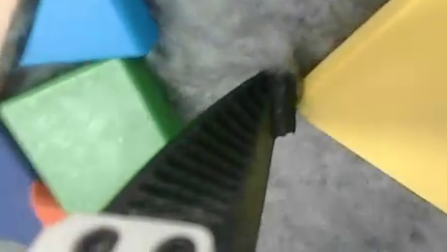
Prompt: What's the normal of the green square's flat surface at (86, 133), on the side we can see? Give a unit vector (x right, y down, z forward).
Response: (-0.21, 0.62, -0.75)

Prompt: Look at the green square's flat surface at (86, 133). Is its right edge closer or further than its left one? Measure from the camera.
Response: closer

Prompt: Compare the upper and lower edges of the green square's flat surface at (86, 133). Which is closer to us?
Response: upper

